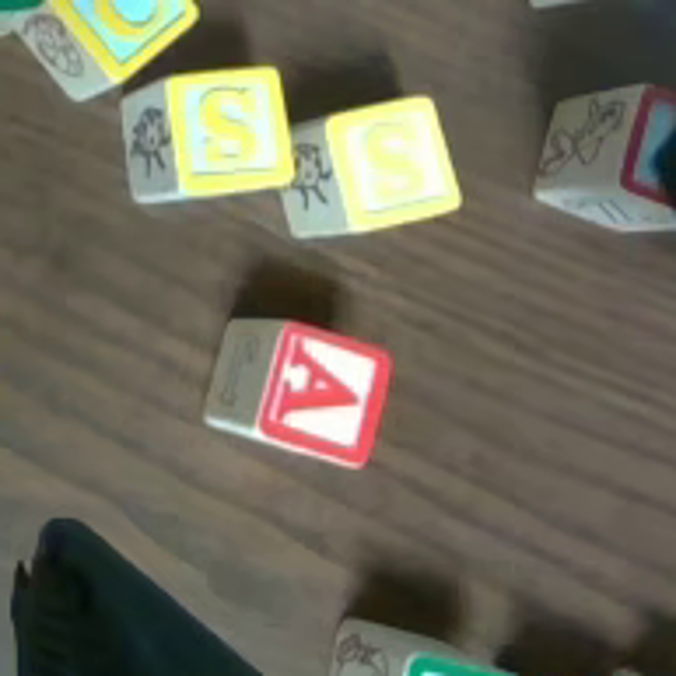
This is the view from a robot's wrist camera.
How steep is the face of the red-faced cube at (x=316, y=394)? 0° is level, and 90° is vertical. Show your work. Normal (right, down, forward): [0.51, 0.02, -0.86]
Up: [0.51, 0.02, -0.86]
Result: 0°.
